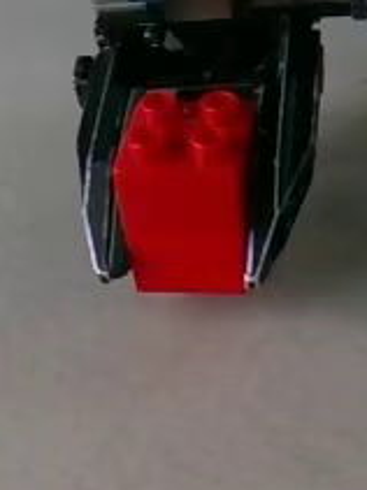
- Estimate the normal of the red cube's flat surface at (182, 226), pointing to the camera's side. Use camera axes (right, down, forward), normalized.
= [-0.18, 0.52, -0.83]
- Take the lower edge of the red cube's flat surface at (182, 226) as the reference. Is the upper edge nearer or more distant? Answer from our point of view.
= Nearer.
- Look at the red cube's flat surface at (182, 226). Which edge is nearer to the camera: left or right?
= Right.
